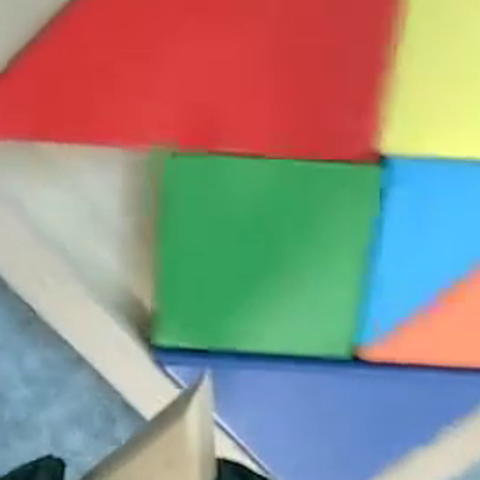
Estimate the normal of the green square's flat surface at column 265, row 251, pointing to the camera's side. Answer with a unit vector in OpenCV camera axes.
[0.04, 0.32, -0.95]
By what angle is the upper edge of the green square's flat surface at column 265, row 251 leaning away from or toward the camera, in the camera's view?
toward the camera by 20°
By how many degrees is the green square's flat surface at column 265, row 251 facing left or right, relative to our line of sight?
right by 4°
